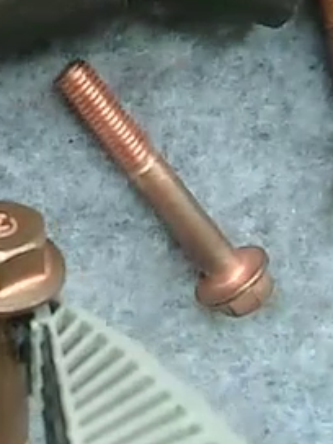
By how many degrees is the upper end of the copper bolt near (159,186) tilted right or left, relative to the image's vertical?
left by 38°
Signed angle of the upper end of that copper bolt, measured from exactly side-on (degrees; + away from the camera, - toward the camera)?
-17
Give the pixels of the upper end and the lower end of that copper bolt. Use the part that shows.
(67,67) and (255,309)
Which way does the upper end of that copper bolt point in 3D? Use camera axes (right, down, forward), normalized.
(-0.57, -0.75, -0.33)
